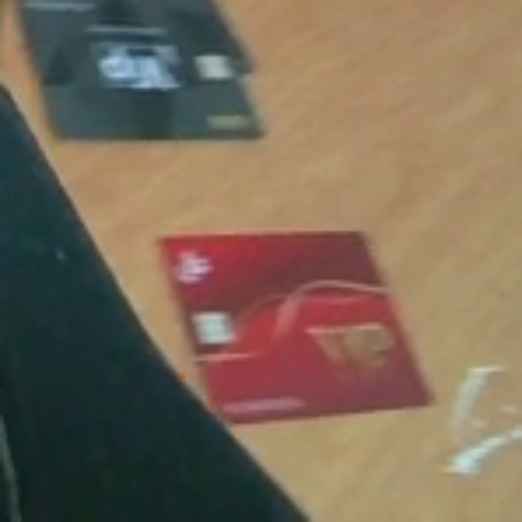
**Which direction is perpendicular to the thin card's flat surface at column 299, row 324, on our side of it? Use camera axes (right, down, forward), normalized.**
(0.58, -0.39, -0.71)

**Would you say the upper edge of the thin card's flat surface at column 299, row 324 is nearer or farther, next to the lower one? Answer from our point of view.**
farther

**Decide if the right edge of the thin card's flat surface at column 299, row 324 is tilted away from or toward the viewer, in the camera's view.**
away

